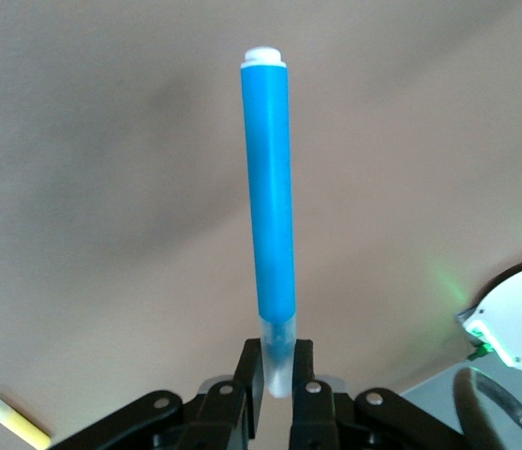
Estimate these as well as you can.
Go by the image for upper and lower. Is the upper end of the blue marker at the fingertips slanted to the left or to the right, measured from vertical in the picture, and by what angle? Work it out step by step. Ends: upper 262,47; lower 283,397
Result: 3 deg left
